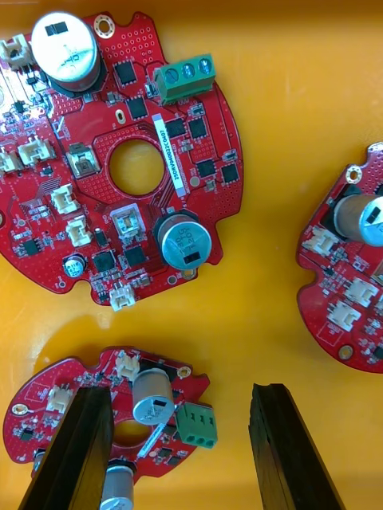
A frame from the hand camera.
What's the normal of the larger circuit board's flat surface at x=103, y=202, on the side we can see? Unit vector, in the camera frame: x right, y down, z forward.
[0.22, 0.28, -0.93]

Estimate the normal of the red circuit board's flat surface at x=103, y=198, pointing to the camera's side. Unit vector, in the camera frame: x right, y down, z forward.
[0.22, 0.28, -0.93]

